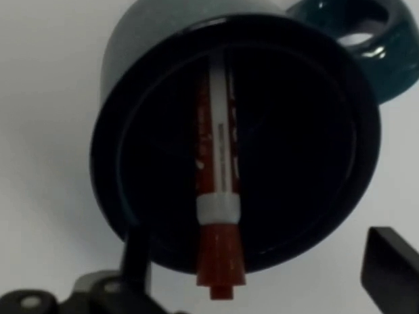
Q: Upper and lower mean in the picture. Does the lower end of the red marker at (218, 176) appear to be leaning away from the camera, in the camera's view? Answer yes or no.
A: no
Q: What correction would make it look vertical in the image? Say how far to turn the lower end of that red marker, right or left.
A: turn it 2° left
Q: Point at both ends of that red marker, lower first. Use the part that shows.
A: (222, 299) and (213, 52)
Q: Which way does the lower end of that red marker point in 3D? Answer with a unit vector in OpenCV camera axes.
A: x=0.03, y=0.97, z=-0.26
